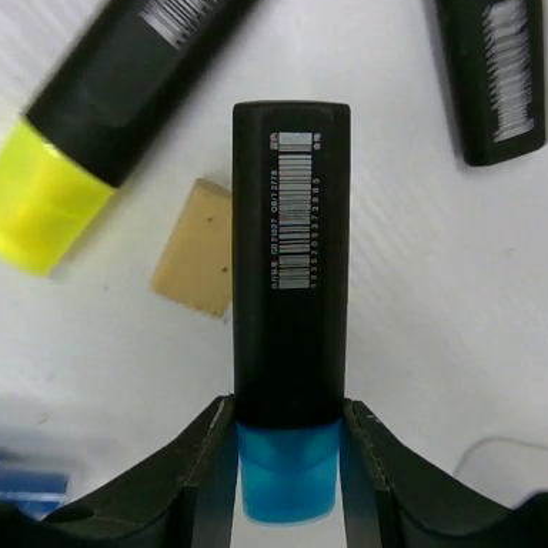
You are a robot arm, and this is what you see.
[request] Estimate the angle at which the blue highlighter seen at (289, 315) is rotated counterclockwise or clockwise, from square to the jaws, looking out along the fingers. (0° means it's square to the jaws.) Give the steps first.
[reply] Ends: upper (289, 101); lower (290, 524)
Axis, lower to upper (right, down, forward): (-0.01, -0.95, -0.31)
Fingers: (0.02, -0.69, 0.73)
Result: clockwise by 1°
